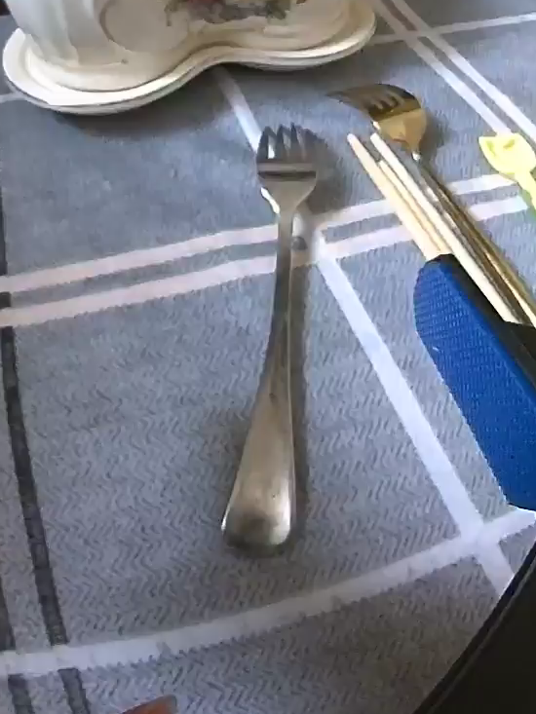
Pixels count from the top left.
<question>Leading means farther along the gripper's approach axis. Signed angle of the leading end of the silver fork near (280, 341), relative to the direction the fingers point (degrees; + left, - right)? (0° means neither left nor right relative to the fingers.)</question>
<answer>-10</answer>
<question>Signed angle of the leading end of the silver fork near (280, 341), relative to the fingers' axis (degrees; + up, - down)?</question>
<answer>25</answer>
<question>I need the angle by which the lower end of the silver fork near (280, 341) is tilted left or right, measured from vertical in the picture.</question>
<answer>4° left.</answer>
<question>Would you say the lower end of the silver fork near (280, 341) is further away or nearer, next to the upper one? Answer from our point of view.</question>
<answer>Nearer.</answer>
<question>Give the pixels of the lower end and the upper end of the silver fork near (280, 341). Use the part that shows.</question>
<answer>(259, 553) and (289, 125)</answer>
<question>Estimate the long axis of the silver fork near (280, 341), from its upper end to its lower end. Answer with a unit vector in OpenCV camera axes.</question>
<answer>x=-0.06, y=0.90, z=-0.44</answer>
